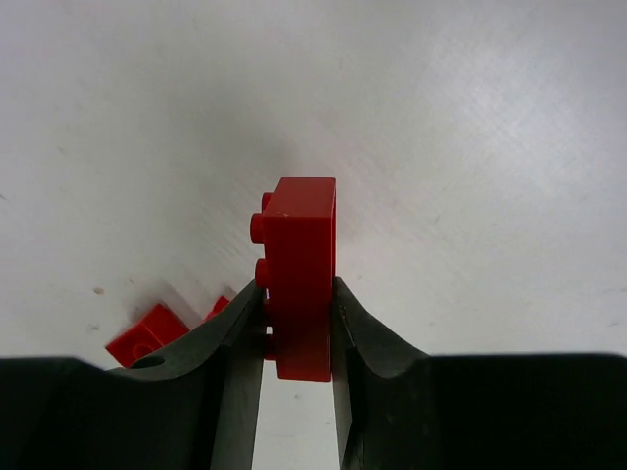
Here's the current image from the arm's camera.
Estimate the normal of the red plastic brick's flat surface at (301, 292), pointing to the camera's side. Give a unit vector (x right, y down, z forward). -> [-0.10, 0.47, -0.88]
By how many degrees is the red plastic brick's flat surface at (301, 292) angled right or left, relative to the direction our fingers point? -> 6 degrees left
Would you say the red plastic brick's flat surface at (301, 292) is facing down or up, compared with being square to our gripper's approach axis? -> up
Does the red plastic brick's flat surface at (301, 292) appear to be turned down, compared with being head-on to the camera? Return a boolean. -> true
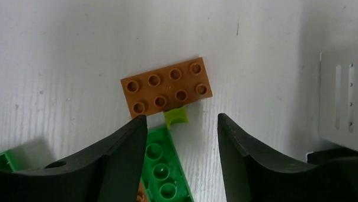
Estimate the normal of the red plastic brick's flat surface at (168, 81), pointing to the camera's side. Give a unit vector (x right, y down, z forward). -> [0.07, 0.07, -0.99]
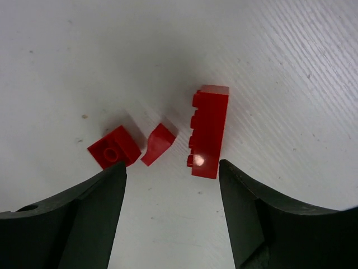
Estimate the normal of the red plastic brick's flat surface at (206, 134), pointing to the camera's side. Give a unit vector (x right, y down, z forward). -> [-0.23, 0.37, -0.90]
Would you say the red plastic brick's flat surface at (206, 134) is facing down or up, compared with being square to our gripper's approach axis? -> up
